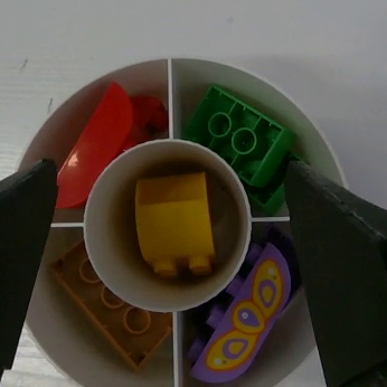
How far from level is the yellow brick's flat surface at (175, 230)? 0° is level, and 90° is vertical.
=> 9 degrees
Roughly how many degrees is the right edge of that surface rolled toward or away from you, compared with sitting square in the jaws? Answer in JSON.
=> {"direction": "toward", "degrees": 5}
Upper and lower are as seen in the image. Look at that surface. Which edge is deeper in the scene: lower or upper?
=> lower
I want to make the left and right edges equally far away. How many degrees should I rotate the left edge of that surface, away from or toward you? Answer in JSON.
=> {"turn": "toward", "degrees": 7}
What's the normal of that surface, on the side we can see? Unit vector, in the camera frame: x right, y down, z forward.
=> [-0.08, 0.10, -0.99]
